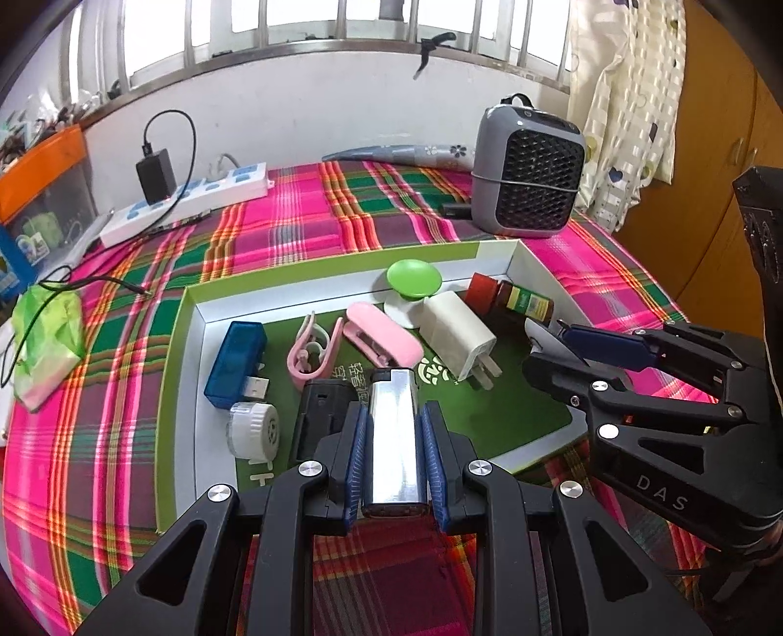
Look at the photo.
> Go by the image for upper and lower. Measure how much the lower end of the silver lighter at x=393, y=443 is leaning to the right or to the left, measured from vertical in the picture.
Right by 3°
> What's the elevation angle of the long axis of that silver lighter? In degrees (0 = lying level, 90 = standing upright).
16°
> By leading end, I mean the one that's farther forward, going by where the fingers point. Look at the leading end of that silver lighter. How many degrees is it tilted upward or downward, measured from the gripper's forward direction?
Up by 19°
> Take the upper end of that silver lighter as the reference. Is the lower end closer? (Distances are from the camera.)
Yes
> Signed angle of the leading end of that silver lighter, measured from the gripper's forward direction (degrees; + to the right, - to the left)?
-2
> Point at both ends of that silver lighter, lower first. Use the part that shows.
x=397, y=516 and x=389, y=368
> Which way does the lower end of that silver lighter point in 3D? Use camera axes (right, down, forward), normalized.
x=0.04, y=0.52, z=-0.86
